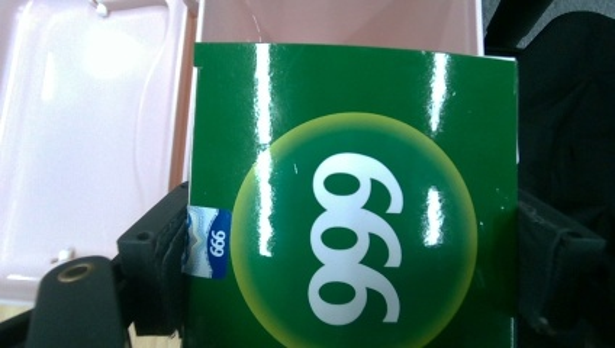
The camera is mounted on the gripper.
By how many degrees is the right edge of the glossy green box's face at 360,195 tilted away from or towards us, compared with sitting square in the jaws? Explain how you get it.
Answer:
Normal (right, down, forward): x=0.00, y=-0.03, z=-1.00
Line between the fingertips: x=1.00, y=0.01, z=0.00
Result: 0°
